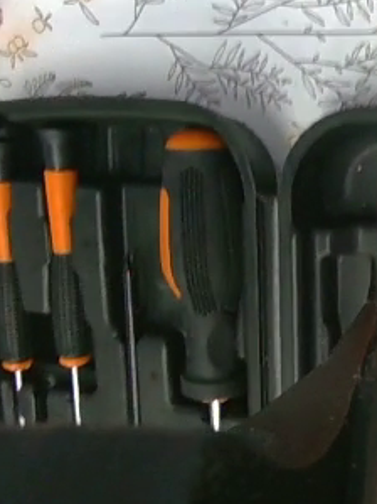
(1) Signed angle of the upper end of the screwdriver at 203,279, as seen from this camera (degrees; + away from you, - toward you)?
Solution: -20
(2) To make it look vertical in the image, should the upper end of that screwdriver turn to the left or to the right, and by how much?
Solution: turn it right by 5°
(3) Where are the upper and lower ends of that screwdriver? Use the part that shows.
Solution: 191,130 and 216,430
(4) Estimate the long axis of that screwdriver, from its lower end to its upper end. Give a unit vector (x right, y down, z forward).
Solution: x=-0.08, y=-0.96, z=-0.28
